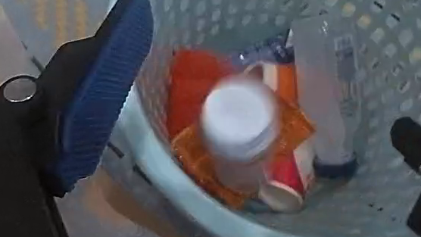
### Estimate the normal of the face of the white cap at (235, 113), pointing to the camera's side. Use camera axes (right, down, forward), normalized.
x=0.11, y=-0.28, z=-0.95

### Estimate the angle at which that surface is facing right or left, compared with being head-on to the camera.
9 degrees right.

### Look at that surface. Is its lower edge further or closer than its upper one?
Closer.

